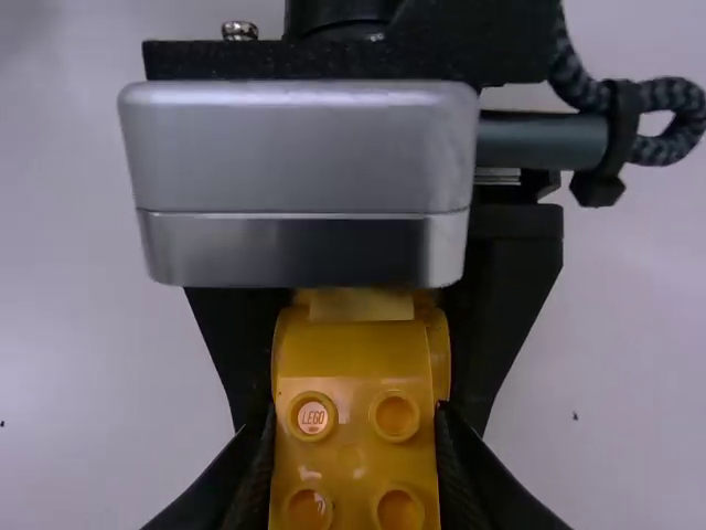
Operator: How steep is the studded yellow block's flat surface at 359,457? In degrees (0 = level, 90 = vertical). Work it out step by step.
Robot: Normal (right, down, forward): x=-0.06, y=-0.34, z=-0.94
Up: x=-0.04, y=-0.45, z=-0.89
Result: 7 degrees
